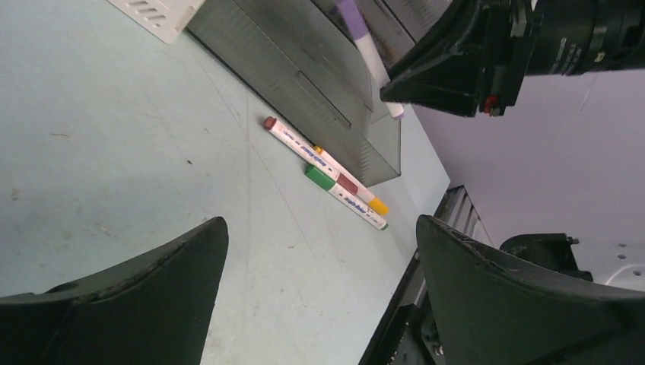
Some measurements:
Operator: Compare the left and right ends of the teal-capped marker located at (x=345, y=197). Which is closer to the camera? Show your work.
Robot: Ends: left (x=306, y=168); right (x=386, y=228)
Axis, right to left (right, down, forward): x=-0.68, y=-0.51, z=-0.52
Result: left
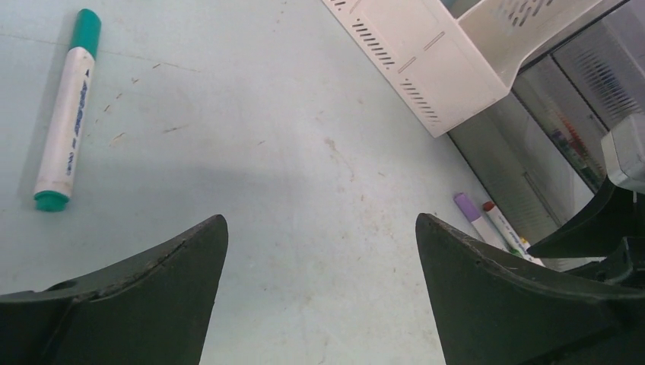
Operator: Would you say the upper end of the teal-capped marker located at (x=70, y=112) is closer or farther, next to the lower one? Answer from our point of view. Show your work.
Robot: Ends: upper (x=91, y=10); lower (x=49, y=211)
Axis, lower to upper (right, down, forward): x=-0.13, y=-0.91, z=0.39
Result: farther
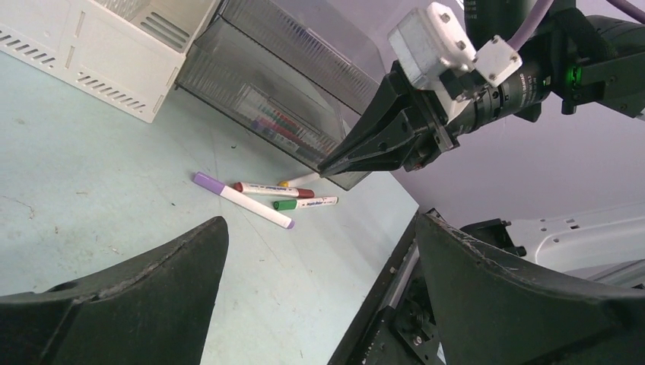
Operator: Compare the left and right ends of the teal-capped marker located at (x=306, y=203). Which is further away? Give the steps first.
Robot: Ends: right (x=338, y=200); left (x=273, y=206)
Axis, left to right (right, down, forward): x=0.63, y=-0.02, z=0.78
Result: right
